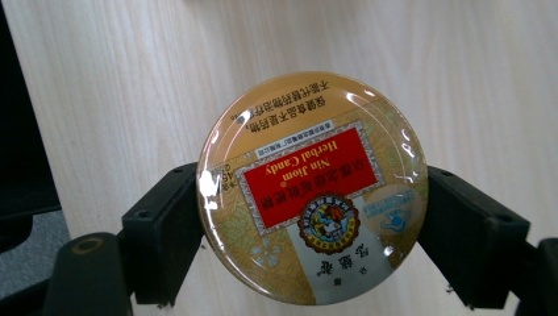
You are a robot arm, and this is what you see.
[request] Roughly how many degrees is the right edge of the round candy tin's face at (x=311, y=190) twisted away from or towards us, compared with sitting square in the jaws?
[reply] Away by 2°
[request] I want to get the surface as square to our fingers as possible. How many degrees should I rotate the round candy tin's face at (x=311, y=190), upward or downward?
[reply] Turn it down by 19°
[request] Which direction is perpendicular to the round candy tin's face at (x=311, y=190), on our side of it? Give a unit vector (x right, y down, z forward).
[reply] [0.04, -0.02, -1.00]
